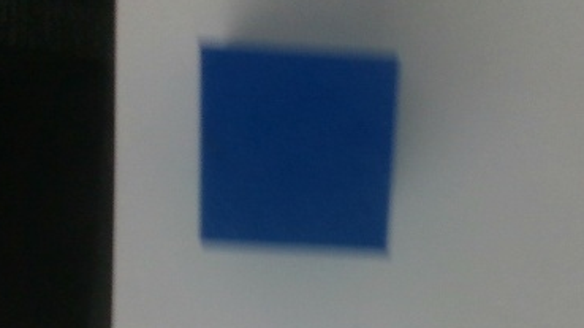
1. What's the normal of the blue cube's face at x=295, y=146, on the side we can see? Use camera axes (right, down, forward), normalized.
x=-0.01, y=0.10, z=-0.99
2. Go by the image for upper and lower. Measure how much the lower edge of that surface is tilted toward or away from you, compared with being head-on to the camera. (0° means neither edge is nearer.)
4 degrees away from me
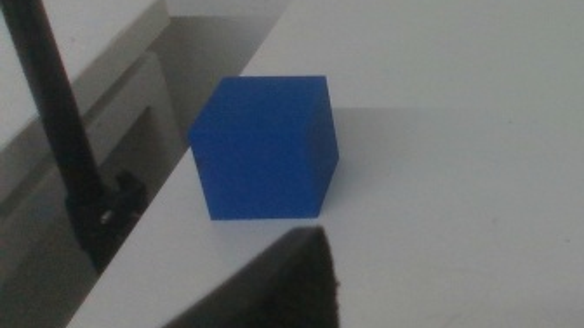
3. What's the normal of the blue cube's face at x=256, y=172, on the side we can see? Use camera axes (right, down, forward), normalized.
x=-0.21, y=0.62, z=-0.75
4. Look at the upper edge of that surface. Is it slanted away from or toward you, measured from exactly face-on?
toward me
